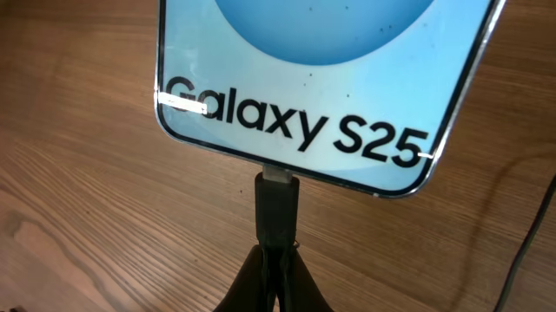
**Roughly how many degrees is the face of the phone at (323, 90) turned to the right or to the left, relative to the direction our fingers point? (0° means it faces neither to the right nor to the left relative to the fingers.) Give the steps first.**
Normal (right, down, forward): x=-0.24, y=0.26, z=-0.93
Fingers: x=0.00, y=-0.42, z=0.91
Result: 14 degrees to the left.

